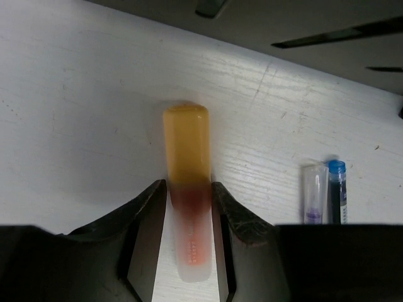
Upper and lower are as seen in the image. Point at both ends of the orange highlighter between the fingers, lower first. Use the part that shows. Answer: (193, 281) and (188, 104)
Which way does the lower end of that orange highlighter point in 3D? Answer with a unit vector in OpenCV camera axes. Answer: [0.01, 0.92, 0.39]
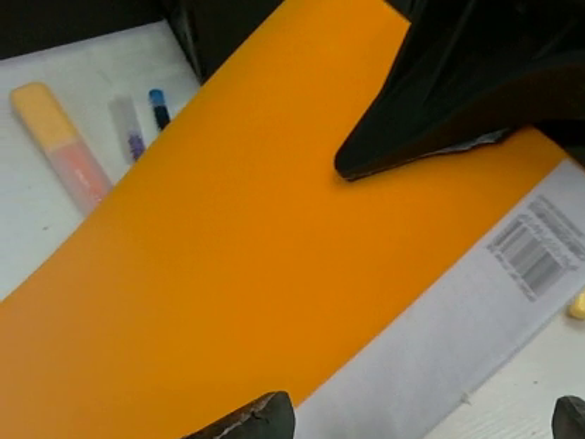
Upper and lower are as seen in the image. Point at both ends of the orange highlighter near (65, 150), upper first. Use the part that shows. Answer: (21, 85) and (103, 207)
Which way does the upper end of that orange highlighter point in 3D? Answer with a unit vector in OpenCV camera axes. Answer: [-0.51, -0.84, 0.20]
